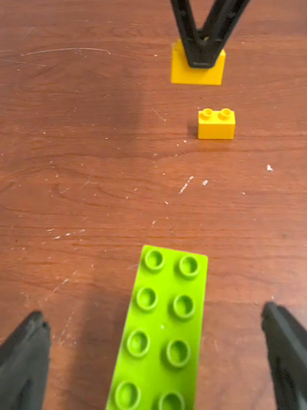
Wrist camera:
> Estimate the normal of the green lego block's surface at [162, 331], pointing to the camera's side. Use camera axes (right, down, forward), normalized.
[-0.15, -0.57, -0.81]
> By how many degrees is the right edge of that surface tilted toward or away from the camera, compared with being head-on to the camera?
8° toward
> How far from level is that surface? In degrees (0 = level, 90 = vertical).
5°
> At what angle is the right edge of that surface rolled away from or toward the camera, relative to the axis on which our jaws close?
8° toward
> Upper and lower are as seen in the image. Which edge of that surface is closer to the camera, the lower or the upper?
lower
